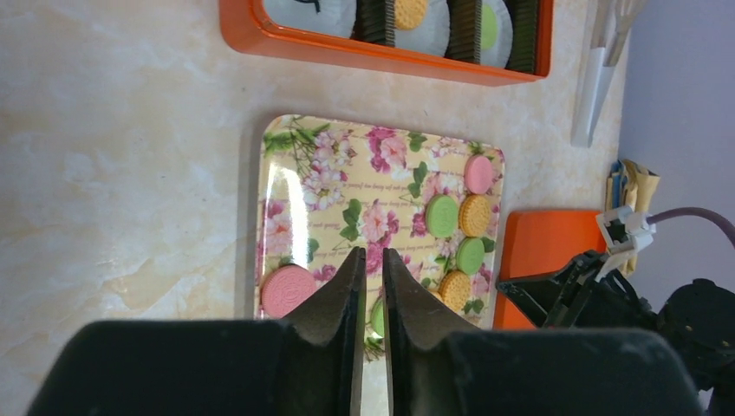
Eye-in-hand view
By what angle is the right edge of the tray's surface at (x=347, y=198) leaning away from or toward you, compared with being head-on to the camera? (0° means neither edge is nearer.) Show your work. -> Normal (right, down, forward): x=0.61, y=0.12, z=-0.79
Result: Away by 35°
